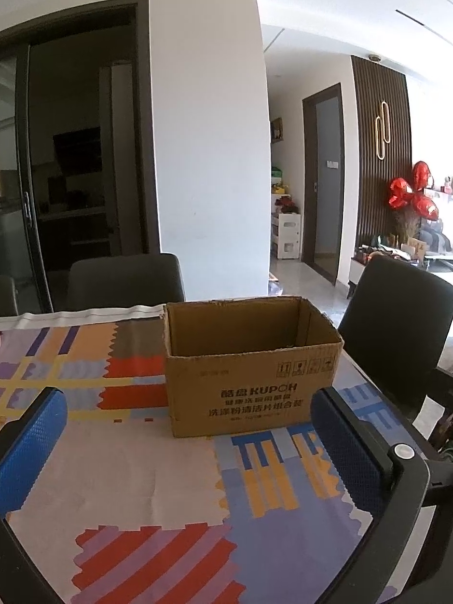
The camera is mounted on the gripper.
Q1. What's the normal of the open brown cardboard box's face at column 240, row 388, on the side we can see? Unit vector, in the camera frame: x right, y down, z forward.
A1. [0.15, 0.44, -0.89]

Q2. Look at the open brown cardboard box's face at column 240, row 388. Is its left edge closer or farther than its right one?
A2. closer

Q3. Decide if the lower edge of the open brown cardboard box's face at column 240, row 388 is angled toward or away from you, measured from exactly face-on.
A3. away from me

